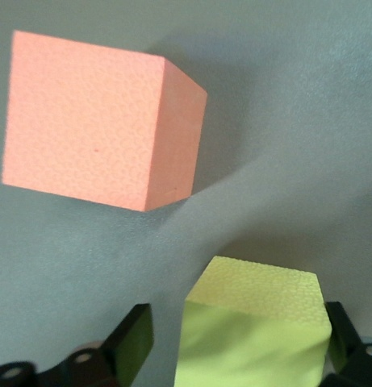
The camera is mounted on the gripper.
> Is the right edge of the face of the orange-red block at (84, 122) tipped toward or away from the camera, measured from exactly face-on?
Toward.
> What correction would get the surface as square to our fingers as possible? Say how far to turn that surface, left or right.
Turn it 5° right.
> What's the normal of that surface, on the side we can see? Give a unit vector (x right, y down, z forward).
[-0.30, 0.10, -0.95]
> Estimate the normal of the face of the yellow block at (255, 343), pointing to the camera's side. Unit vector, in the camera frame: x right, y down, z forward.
[-0.29, 0.09, -0.95]
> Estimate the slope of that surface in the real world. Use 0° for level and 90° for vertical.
0°.
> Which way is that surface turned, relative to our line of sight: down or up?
Down.
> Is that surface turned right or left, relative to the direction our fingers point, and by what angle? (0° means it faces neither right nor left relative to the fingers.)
4° left.
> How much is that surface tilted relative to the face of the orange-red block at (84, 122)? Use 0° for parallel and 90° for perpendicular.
1°.
